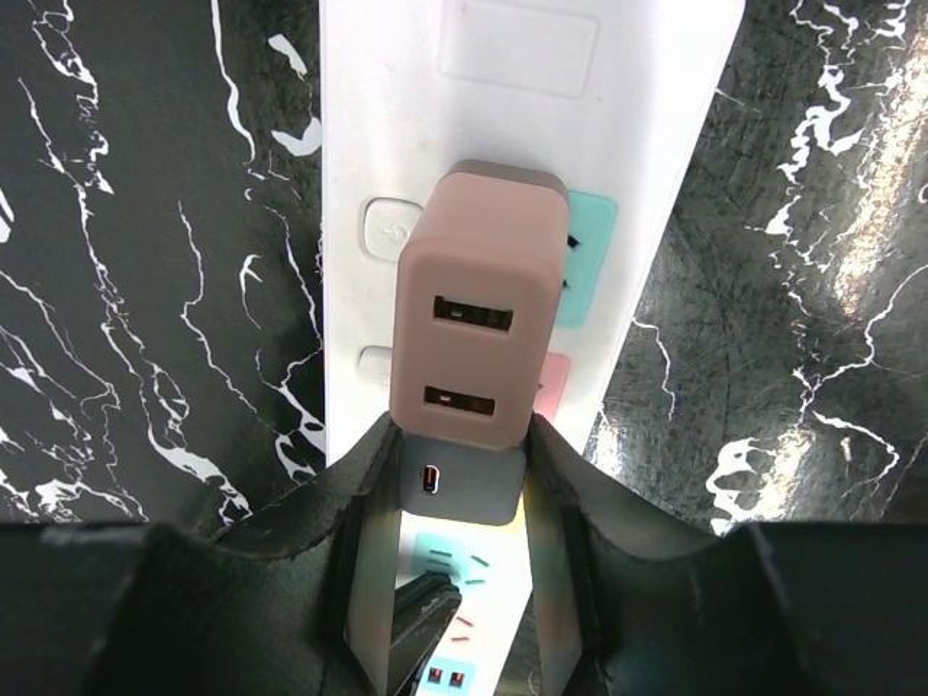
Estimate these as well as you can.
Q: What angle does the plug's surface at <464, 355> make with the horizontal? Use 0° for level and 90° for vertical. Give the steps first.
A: Normal (right, down, forward): x=-0.10, y=0.57, z=-0.82
Up: x=-0.13, y=0.56, z=-0.82
Result: 2°
